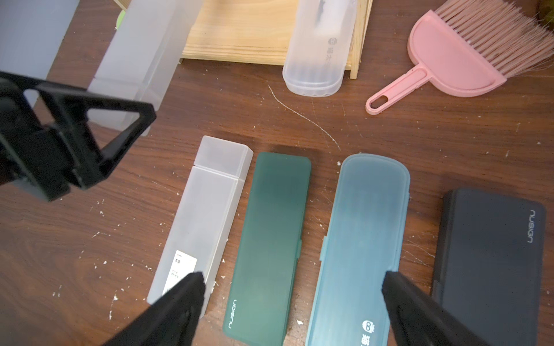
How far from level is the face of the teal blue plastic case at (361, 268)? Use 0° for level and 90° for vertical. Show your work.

Normal (right, down, forward): [-0.27, -0.26, -0.93]
Up: [-0.26, -0.24, -0.93]
Result: 1°

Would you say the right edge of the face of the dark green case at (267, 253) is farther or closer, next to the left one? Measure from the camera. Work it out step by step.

Normal (right, down, forward): [-0.24, -0.24, -0.94]
Result: closer

